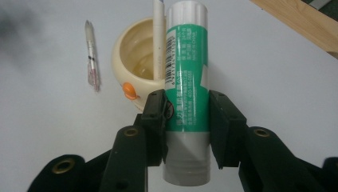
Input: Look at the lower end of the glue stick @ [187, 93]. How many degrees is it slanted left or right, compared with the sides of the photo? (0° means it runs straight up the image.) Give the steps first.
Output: Ends: lower [190, 185]; upper [184, 1]
Result: right by 2 degrees
